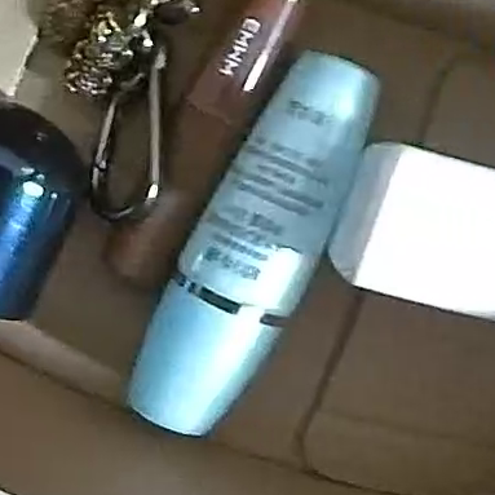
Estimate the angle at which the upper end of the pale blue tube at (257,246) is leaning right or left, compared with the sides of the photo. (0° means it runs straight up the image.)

26 degrees right

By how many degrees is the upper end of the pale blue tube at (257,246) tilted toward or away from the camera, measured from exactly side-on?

5 degrees toward the camera

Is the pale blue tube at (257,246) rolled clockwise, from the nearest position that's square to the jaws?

yes

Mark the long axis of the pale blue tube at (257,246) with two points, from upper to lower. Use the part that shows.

(343,58) and (162,427)

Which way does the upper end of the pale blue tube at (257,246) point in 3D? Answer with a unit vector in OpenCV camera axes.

(0.42, -0.91, -0.08)

